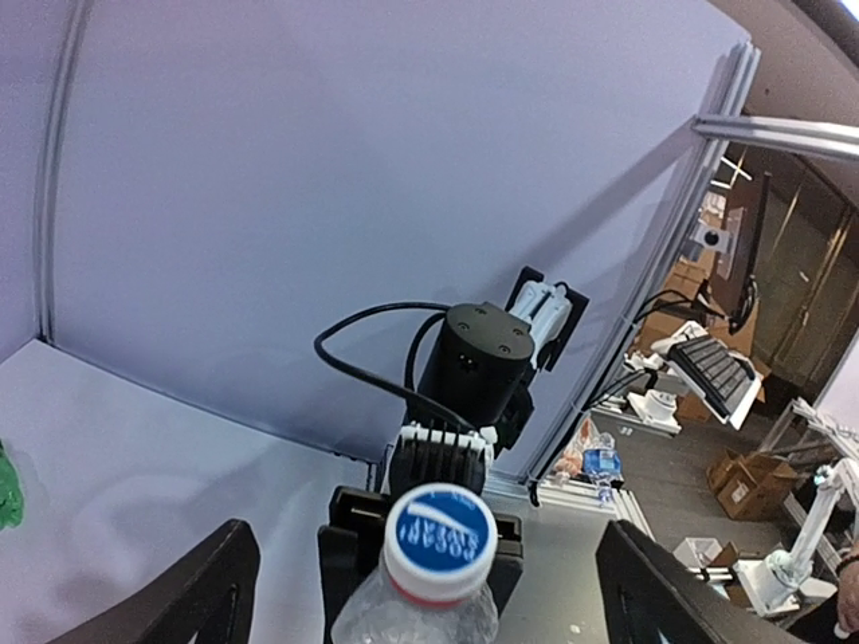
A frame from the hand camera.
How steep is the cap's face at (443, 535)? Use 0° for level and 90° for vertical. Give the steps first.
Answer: Normal (right, down, forward): (0.06, -0.67, -0.74)
Up: (0.35, -0.86, -0.38)
Result: 29 degrees
